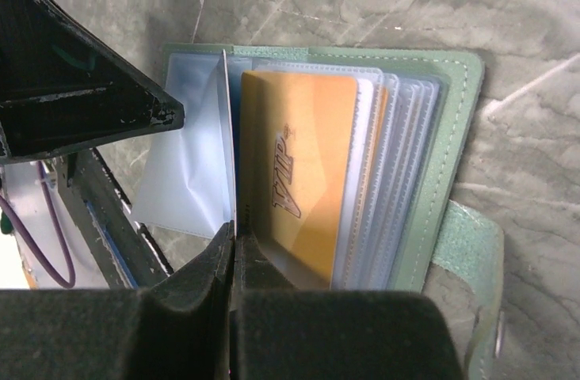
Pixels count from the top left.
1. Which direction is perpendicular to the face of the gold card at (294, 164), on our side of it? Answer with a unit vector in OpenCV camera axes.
(-0.68, 0.19, -0.71)
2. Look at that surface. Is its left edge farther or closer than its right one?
farther
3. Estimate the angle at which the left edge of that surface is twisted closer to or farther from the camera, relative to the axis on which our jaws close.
farther from the camera by 48°
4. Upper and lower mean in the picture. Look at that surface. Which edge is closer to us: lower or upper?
the upper edge
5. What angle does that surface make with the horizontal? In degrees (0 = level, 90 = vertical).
3°
